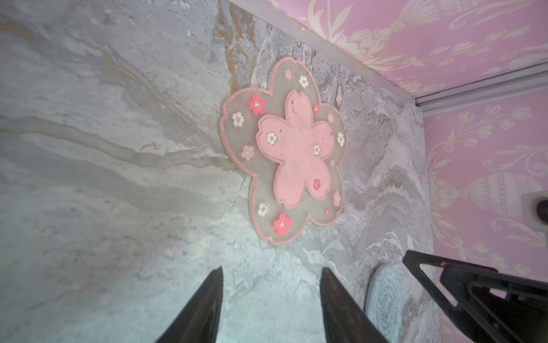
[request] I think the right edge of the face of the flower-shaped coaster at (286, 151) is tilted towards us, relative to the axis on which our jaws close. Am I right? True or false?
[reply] False.
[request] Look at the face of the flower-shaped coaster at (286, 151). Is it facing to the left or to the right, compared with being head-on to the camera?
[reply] Right.
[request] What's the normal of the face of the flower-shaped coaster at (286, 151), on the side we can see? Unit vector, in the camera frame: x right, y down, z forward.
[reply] [0.62, -0.06, -0.78]
